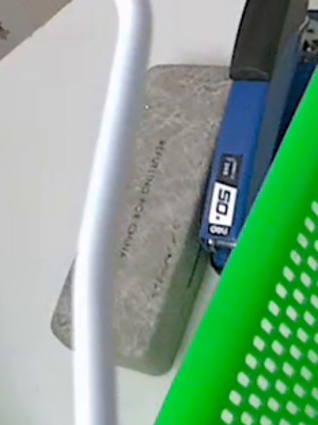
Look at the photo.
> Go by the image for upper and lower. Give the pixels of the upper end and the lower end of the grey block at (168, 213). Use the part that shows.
(185, 61) and (150, 374)
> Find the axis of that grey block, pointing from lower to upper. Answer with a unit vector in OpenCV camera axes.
x=0.12, y=-0.92, z=0.36
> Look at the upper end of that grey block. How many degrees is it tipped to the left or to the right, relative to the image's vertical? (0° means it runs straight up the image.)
right by 6 deg
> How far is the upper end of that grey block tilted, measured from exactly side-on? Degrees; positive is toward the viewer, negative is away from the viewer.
-22
